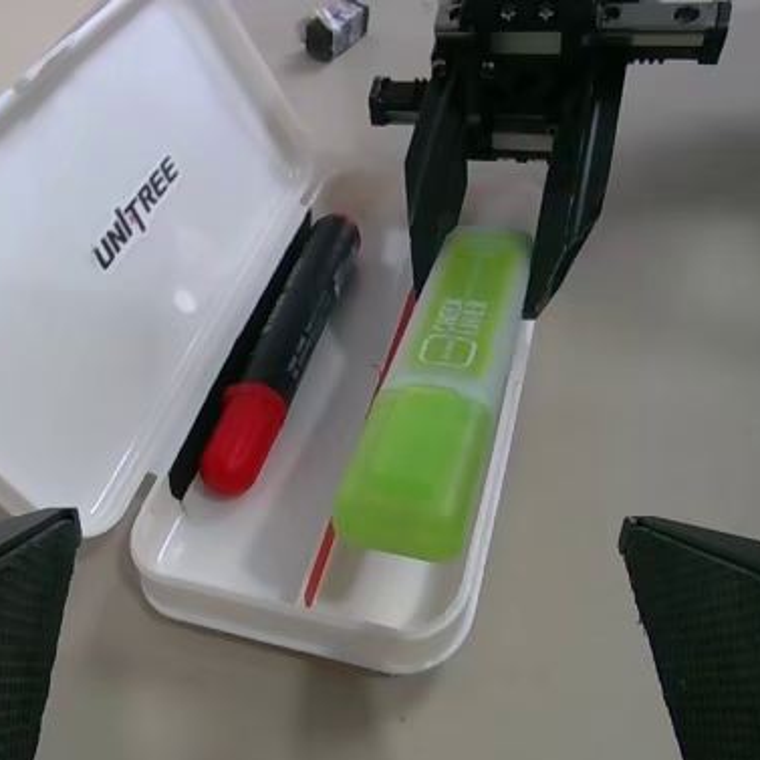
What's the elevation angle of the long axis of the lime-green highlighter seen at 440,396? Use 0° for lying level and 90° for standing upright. 1 deg.
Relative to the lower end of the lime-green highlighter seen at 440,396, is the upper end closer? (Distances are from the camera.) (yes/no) No.
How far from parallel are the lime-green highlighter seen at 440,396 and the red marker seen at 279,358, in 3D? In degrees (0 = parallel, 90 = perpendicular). 3 deg.
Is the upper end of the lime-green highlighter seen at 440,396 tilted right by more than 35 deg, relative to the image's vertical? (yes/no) No.
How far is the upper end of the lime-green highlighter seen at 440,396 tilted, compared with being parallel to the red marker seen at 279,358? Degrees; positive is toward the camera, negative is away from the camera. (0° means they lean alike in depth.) -2
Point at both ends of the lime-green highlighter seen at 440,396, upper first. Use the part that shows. 493,227 and 389,555
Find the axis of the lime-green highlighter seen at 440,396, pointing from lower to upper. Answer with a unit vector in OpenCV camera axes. (0.25, -0.65, 0.71)
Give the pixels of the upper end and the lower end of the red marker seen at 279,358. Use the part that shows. 344,217 and 217,494
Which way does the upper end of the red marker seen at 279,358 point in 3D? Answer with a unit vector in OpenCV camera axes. (0.24, -0.69, 0.69)
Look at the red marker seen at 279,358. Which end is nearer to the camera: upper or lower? The lower end.
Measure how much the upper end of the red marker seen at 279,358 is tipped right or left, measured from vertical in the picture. Right by 25 deg.
